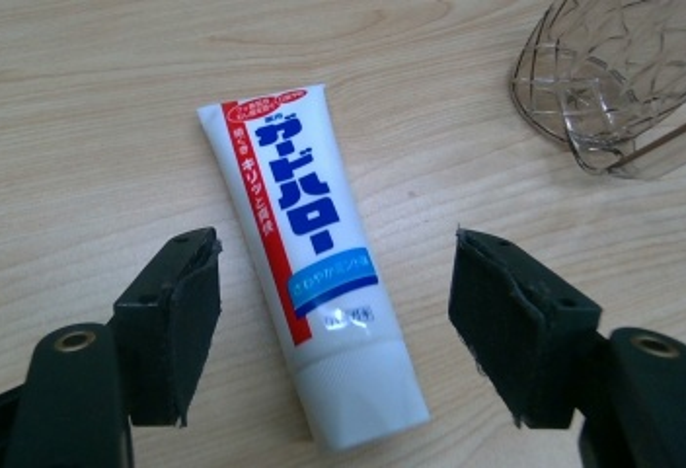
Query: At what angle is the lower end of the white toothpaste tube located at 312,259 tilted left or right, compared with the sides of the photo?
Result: Right by 18 degrees.
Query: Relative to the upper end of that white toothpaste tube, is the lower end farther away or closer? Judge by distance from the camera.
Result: Closer.
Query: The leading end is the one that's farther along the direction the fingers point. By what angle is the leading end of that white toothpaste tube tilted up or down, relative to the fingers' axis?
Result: Up by 42 degrees.
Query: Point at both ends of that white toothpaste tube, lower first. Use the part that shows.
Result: 371,439 and 256,88
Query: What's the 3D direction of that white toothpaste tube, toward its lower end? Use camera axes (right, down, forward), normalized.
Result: (0.32, 0.83, -0.47)
